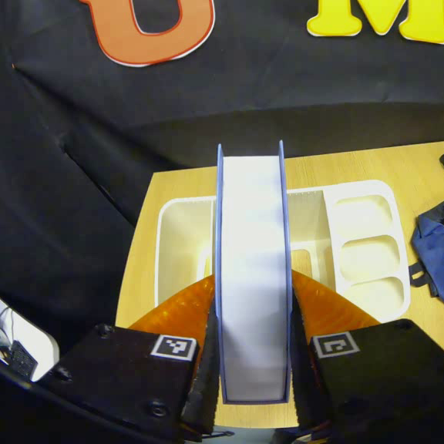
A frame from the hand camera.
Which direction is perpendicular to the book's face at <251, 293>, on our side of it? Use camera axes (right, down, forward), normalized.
x=-0.11, y=-0.31, z=-0.94
